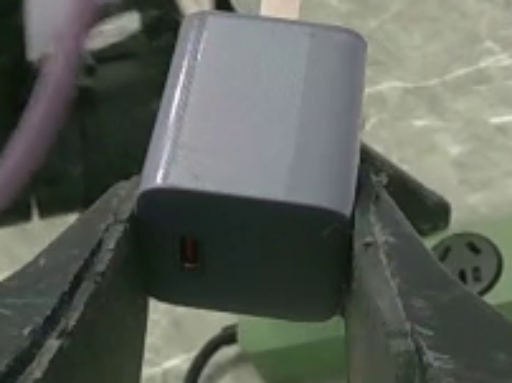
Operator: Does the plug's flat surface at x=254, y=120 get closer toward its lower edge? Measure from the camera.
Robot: yes
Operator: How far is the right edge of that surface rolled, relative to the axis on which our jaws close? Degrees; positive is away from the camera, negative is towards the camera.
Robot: 4
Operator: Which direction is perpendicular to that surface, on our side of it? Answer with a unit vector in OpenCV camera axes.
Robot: [0.05, -0.52, -0.85]
